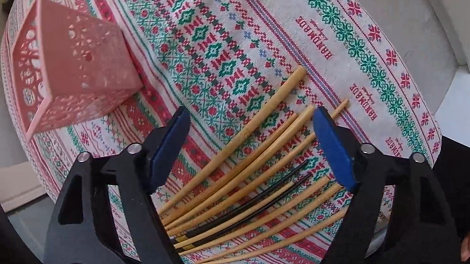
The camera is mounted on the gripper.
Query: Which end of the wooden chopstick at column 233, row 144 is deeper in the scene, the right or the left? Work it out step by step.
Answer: Ends: right column 303, row 67; left column 158, row 213
Axis, left to right (right, down, forward): (0.65, -0.69, -0.31)
Result: the left end
